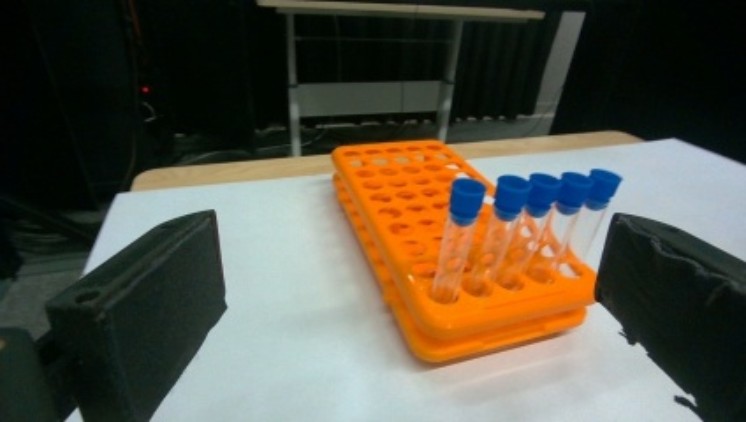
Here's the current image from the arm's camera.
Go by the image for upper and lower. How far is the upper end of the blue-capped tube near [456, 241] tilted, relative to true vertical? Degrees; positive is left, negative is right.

-1

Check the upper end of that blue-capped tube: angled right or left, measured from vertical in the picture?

Right.

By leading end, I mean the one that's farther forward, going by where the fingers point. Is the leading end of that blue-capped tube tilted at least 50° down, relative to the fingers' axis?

Yep.

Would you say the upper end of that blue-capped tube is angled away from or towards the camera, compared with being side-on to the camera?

Towards.

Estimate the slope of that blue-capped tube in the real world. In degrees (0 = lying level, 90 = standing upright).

84°.

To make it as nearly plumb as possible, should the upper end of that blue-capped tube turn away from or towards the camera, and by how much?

Turn it 6° away from the camera.

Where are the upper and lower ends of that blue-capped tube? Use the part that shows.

[470, 179] and [442, 303]

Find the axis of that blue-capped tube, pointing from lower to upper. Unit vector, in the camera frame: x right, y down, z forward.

x=0.04, y=-0.79, z=-0.62

